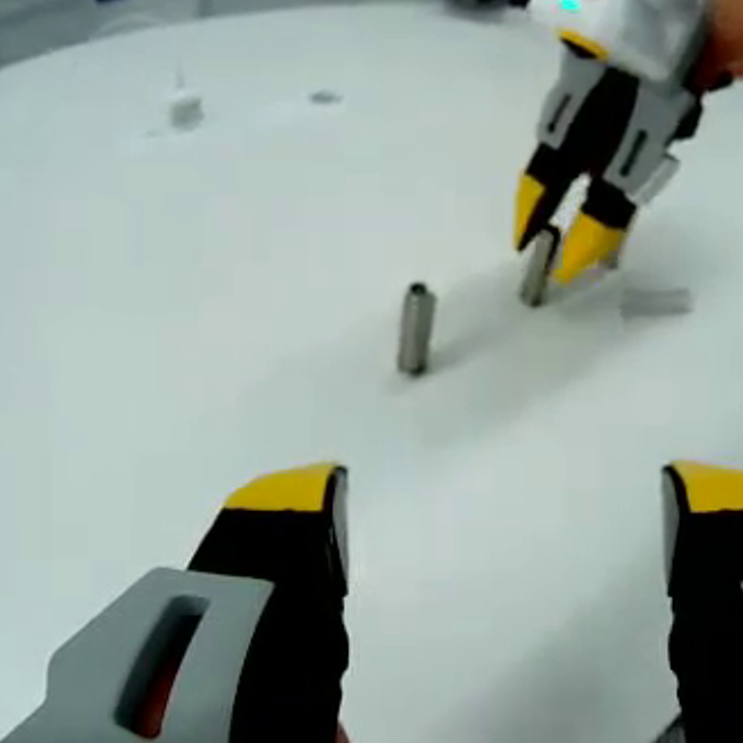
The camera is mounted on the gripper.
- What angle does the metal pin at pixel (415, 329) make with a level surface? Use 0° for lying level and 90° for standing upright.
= 87 degrees
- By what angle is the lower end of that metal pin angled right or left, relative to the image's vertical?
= 6 degrees left
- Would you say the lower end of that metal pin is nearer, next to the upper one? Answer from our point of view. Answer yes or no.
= no
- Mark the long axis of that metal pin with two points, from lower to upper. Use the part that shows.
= (410, 375) and (421, 283)
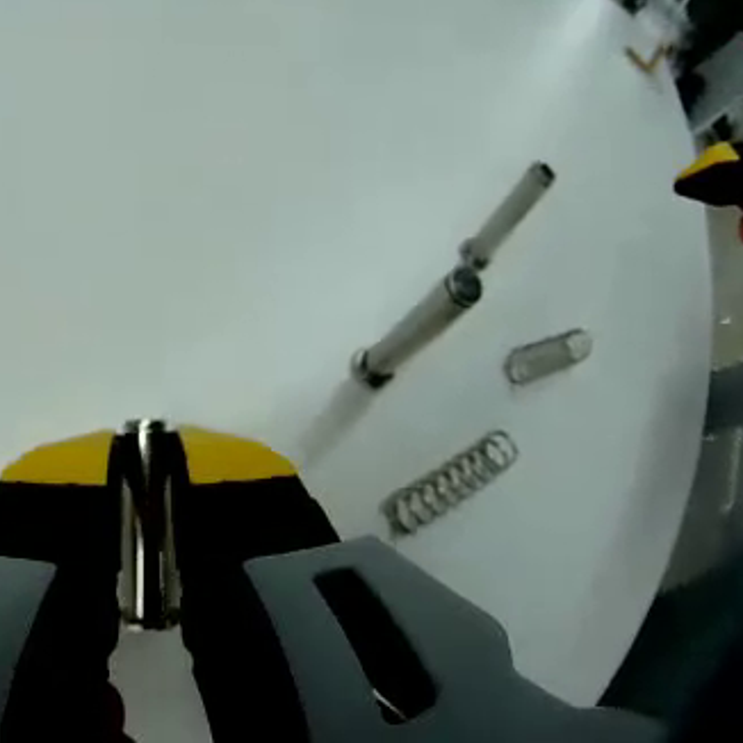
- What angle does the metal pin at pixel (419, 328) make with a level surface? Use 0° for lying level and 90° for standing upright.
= 89 degrees
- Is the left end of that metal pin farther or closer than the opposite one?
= farther
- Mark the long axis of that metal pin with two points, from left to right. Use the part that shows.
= (359, 379) and (476, 273)
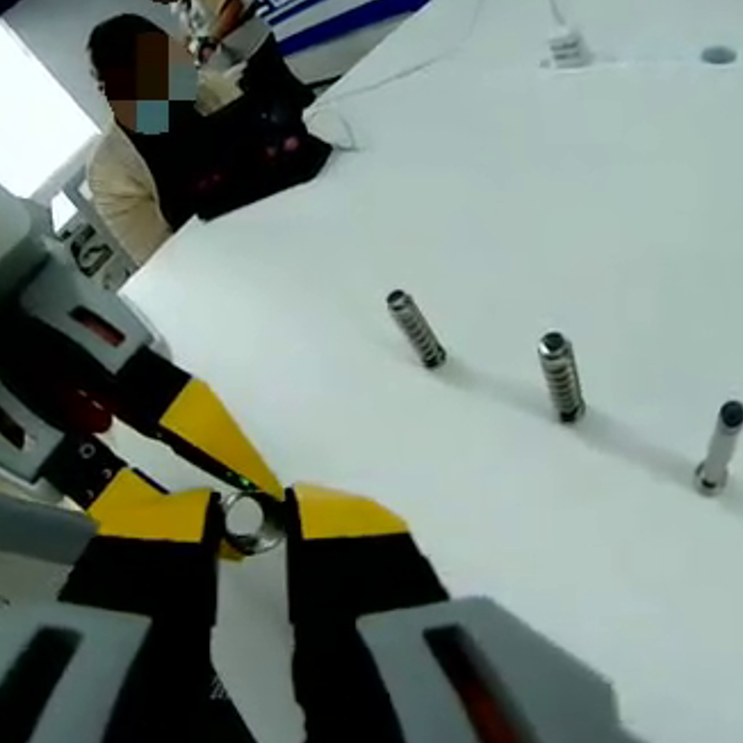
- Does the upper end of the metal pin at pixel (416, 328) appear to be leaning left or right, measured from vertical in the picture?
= left
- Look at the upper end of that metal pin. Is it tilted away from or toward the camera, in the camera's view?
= toward
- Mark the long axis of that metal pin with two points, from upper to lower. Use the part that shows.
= (392, 291) and (439, 365)
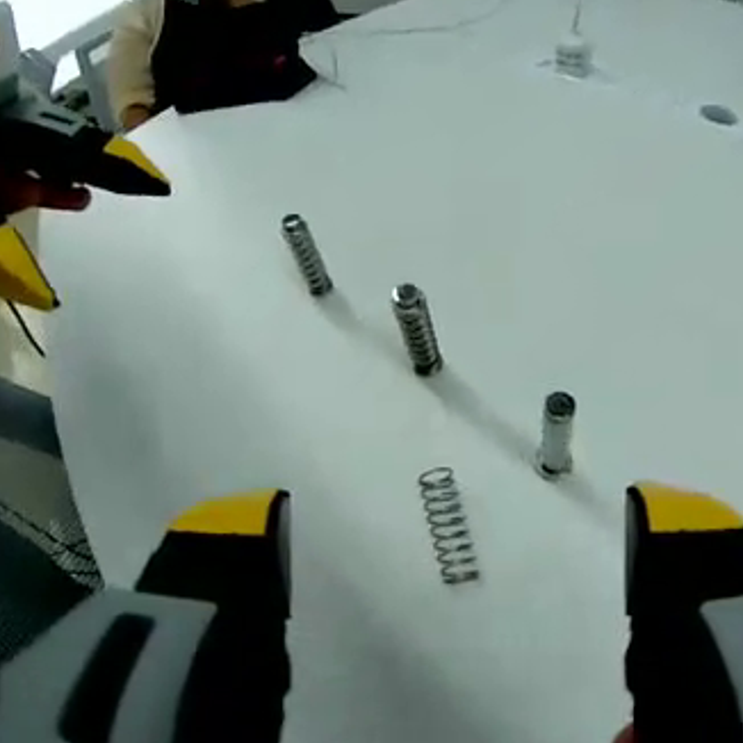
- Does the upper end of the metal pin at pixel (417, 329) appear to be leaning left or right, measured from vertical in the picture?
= left
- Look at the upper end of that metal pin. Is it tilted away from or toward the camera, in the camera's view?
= toward
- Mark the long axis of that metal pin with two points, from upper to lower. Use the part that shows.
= (402, 284) and (432, 374)
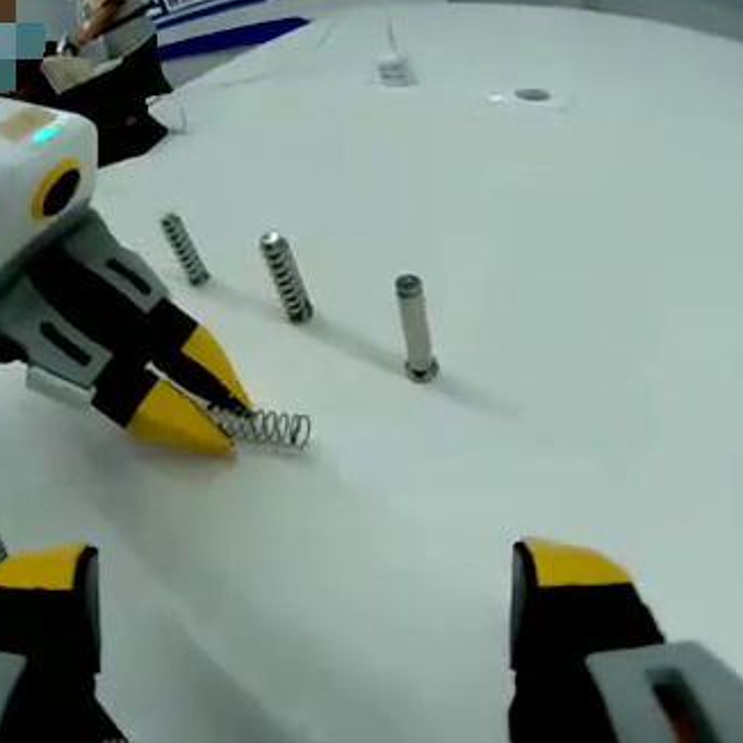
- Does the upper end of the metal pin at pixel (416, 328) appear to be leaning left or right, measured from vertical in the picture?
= left
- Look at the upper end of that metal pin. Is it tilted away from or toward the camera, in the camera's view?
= toward
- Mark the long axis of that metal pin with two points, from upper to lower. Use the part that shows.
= (407, 274) and (423, 382)
